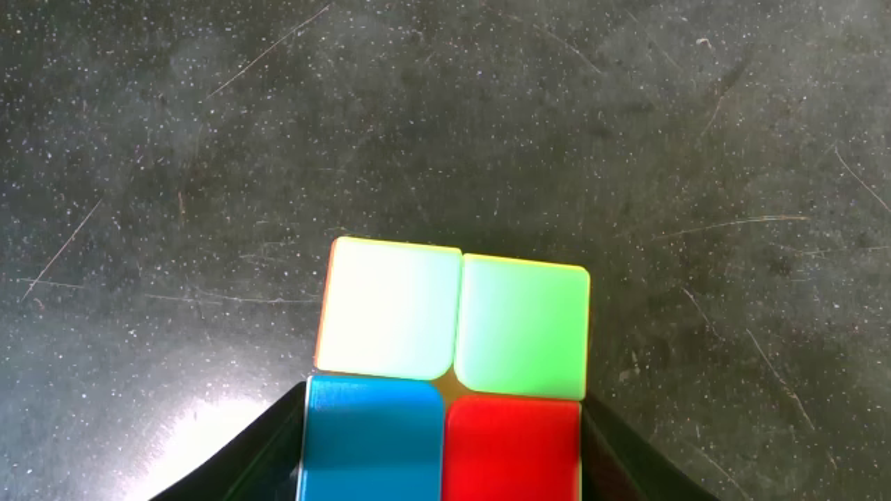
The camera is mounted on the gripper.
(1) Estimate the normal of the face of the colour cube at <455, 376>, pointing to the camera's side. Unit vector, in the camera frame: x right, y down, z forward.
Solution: x=0.07, y=-0.21, z=-0.98
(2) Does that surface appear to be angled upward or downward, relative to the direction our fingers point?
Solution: upward
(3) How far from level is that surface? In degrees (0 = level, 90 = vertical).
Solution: 1 degree
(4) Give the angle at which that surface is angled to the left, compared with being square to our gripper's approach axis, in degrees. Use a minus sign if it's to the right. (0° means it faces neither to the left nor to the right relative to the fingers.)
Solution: -5
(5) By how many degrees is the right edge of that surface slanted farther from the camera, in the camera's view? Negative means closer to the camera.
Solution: 5
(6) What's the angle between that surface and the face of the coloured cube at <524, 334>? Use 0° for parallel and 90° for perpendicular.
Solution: 2 degrees
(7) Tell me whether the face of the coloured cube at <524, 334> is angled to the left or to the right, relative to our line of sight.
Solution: to the right
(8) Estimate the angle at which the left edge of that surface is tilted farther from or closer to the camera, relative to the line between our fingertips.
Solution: 5 degrees closer to the camera
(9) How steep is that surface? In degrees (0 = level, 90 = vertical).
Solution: 2 degrees
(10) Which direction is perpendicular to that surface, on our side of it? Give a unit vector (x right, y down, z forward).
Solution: x=0.09, y=-0.21, z=-0.97
